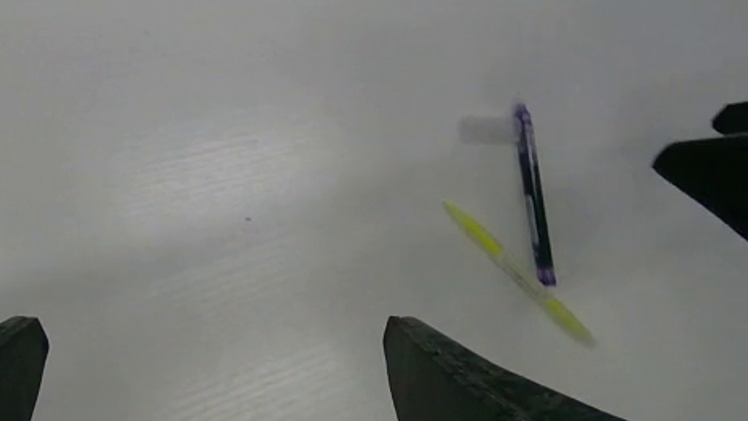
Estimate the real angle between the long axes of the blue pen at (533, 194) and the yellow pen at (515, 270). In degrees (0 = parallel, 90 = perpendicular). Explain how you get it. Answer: Ends: upper (519, 102); lower (547, 285)
Axis, lower to upper (right, down, forward): x=-0.16, y=-0.99, z=0.03
Other ends: left (444, 201); right (591, 344)
Other axis, right to left: x=-0.67, y=-0.63, z=-0.39
Result: 44°.
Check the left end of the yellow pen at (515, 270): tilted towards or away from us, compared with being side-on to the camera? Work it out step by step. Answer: Ends: left (444, 201); right (591, 344)
Axis, right to left (right, down, forward): x=-0.67, y=-0.63, z=-0.39
Result: Towards.
